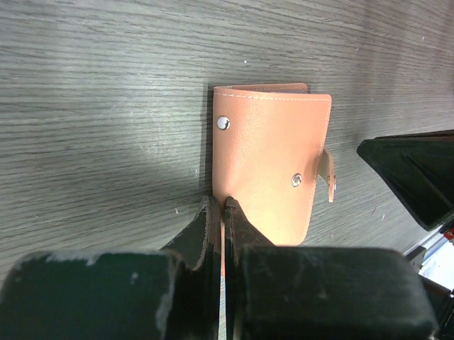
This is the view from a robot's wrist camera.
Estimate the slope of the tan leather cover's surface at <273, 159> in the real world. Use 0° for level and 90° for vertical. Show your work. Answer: Normal (right, down, forward): (0.52, 0.31, -0.80)
Up: (0.60, 0.28, -0.75)
Result: 6 degrees
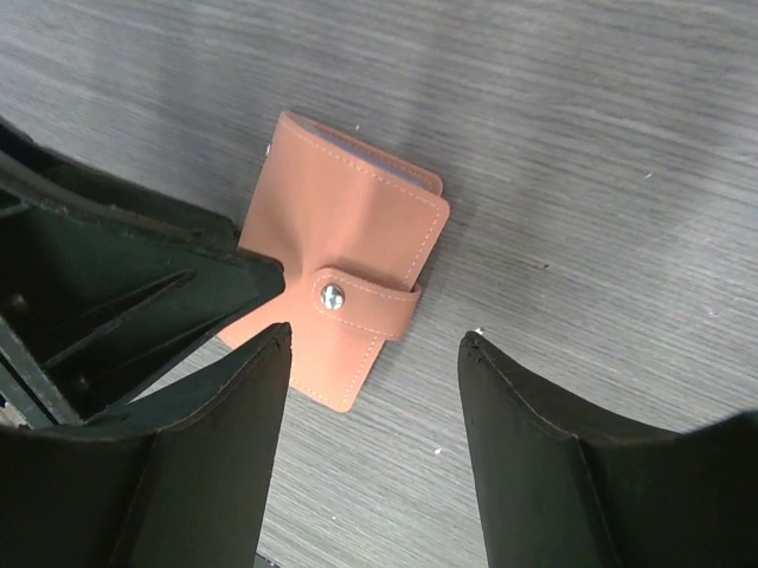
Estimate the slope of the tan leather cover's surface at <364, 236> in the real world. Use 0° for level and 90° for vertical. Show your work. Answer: Normal (right, down, forward): (-0.21, 0.32, -0.92)
Up: (-0.34, 0.27, -0.90)
Result: 8 degrees
